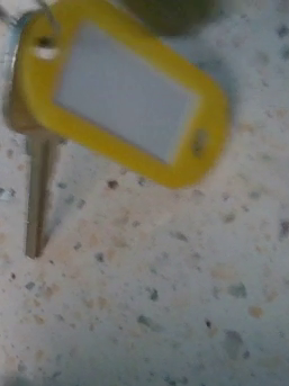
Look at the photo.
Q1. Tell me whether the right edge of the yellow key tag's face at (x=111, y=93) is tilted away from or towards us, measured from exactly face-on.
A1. away

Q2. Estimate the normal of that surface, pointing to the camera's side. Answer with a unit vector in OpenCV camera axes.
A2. [0.69, 0.14, -0.71]

